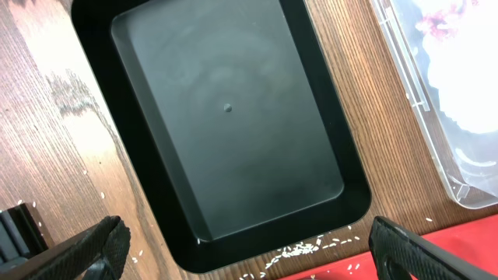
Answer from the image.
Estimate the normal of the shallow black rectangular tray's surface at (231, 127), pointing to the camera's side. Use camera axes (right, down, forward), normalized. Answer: (-0.04, 0.10, -0.99)
